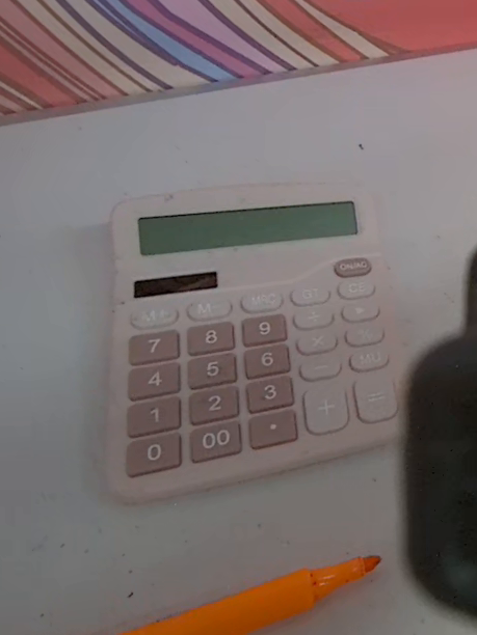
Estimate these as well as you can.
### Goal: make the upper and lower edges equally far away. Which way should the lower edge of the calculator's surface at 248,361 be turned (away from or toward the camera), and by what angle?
Turn it 32° away from the camera.

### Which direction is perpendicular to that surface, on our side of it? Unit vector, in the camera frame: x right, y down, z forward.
(-0.12, -0.57, -0.82)

